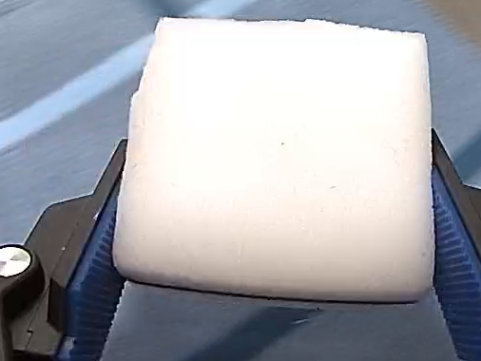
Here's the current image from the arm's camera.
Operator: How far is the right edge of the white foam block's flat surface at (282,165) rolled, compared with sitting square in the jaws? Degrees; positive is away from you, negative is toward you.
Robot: 2
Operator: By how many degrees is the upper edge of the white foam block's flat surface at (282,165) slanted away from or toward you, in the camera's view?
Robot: away from me by 21°
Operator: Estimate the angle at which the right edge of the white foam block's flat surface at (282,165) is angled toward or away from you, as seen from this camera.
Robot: away from me by 4°
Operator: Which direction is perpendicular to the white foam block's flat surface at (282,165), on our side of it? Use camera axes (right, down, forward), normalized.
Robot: (0.00, -0.34, -0.94)
